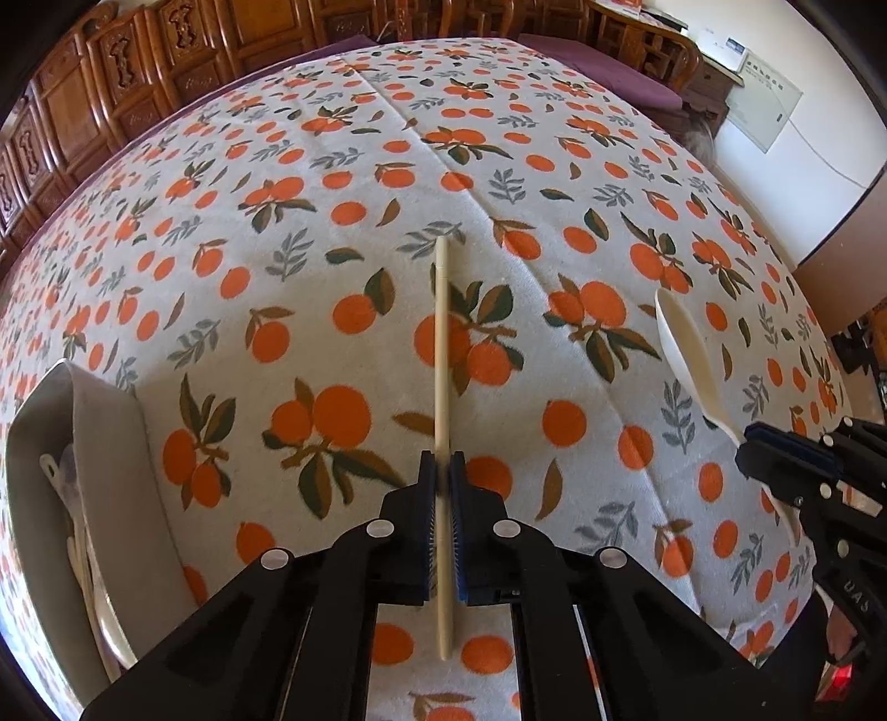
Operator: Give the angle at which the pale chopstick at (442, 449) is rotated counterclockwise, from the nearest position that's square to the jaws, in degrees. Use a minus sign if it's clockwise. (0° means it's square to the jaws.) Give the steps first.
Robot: Ends: upper (440, 235); lower (445, 659)
Axis, lower to upper (right, down, forward): x=-0.01, y=-0.93, z=0.37
Fingers: x=-0.01, y=-0.22, z=0.98
Result: 1
